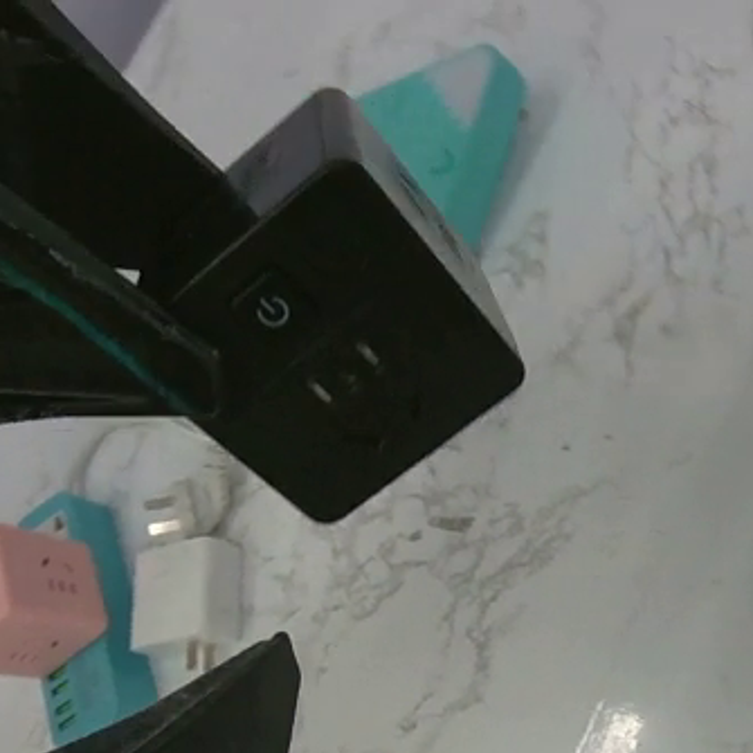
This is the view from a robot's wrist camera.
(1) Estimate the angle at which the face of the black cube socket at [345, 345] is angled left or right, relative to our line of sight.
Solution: Right by 2 deg
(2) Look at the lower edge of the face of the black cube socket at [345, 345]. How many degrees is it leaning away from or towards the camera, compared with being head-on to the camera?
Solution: Away from the camera by 24 deg
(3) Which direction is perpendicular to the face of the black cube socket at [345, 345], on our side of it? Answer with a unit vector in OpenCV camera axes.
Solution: (0.06, 0.44, -0.90)
